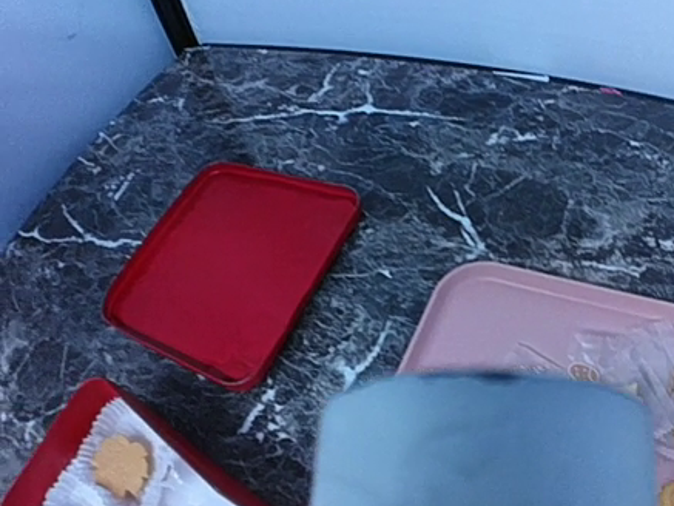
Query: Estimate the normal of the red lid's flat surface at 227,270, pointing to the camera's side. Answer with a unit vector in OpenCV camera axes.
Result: x=-0.29, y=-0.60, z=-0.75
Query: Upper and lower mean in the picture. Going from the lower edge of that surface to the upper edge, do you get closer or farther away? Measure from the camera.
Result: farther away
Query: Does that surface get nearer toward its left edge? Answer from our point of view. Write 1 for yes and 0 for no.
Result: 0
